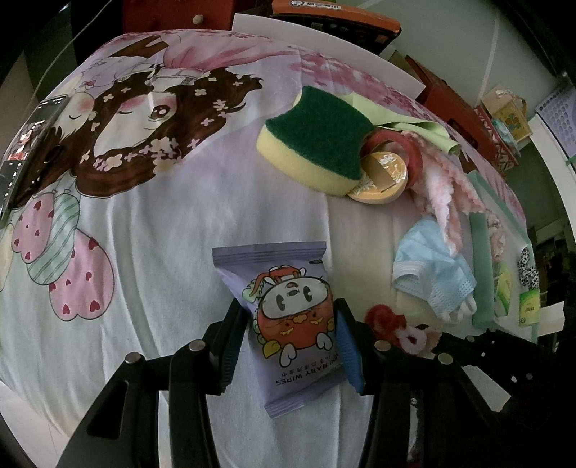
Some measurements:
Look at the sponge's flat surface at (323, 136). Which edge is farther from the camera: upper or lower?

upper

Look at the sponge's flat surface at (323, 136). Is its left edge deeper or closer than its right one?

closer

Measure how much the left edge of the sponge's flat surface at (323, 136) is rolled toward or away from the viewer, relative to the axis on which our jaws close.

toward by 17°

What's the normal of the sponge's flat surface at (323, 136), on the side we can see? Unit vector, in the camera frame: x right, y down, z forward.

x=0.31, y=-0.33, z=-0.89

